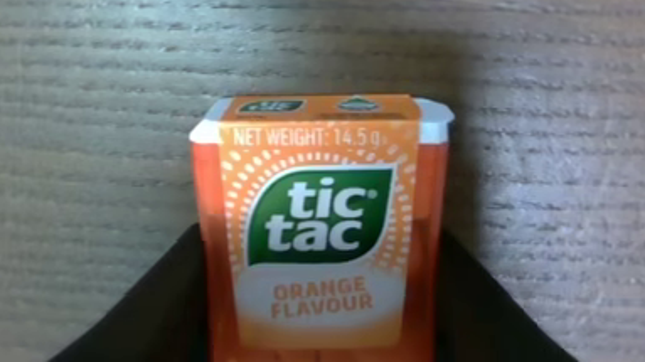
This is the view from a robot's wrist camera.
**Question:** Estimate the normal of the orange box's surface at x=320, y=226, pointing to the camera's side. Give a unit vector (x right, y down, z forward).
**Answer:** (0.01, 0.34, -0.94)

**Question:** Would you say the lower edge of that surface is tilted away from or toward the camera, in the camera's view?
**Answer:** Away

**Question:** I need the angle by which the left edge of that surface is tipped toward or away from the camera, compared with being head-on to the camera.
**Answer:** 0°

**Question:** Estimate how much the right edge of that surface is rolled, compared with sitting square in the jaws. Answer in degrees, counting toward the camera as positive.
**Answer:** -3

